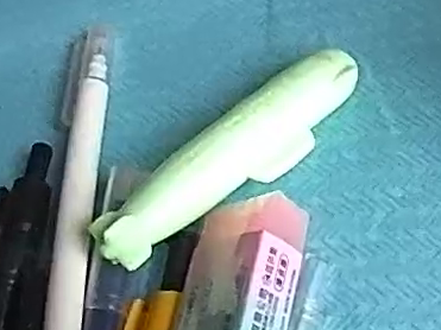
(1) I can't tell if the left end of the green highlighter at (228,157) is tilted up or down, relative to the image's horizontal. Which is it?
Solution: down
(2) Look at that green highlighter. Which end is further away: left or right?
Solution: the right end
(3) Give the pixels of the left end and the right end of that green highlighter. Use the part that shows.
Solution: (104,257) and (354,61)
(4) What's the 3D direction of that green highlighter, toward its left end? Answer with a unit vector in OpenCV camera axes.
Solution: x=-0.74, y=0.59, z=-0.31
